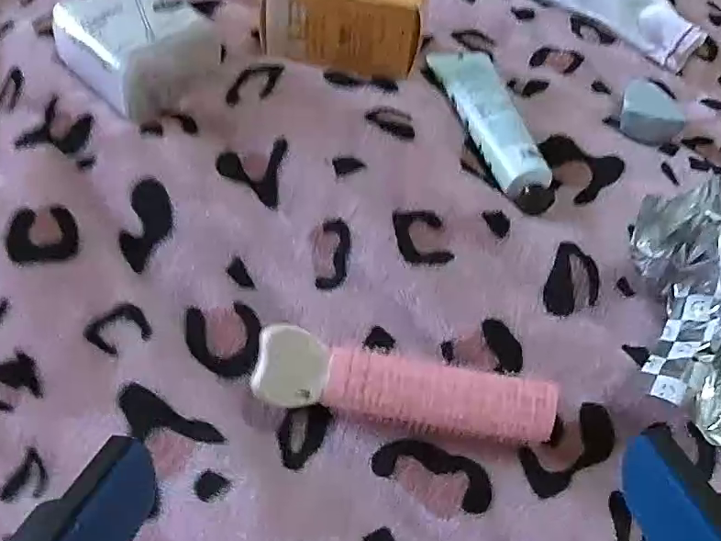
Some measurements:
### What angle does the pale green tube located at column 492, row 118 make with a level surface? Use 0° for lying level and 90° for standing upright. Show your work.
Ends: lower column 535, row 197; upper column 446, row 41
Axis, upper to lower (right, down, forward): x=0.21, y=0.80, z=-0.57
Up: x=0.08, y=-0.50, z=-0.87
Result: 7°

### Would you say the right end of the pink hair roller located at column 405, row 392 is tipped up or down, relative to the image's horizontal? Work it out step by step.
Ends: right column 556, row 420; left column 255, row 358
Result: down

